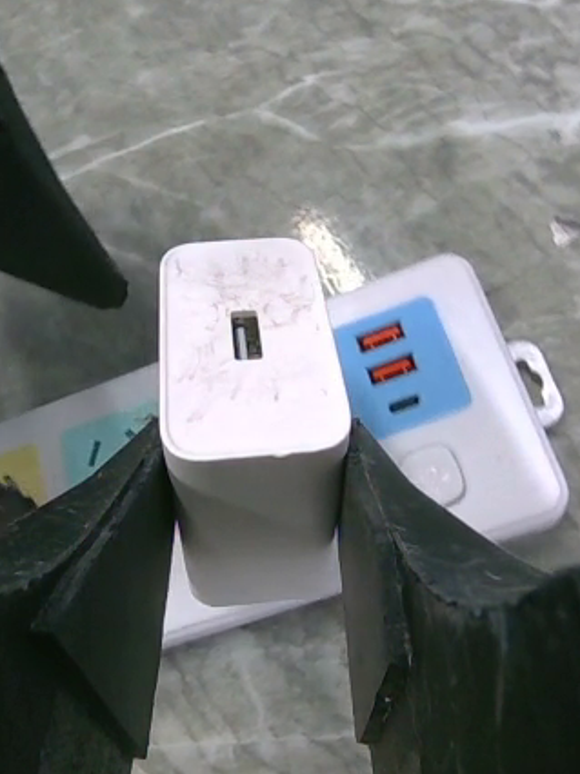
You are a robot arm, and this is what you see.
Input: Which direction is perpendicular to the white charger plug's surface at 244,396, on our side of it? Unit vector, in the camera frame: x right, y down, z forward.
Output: (0.03, -0.63, -0.78)
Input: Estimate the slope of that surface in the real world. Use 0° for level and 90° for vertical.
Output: 28 deg
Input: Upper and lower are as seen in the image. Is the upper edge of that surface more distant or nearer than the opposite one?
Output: More distant
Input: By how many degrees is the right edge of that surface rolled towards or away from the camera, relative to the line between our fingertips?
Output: Away from the camera by 2 deg
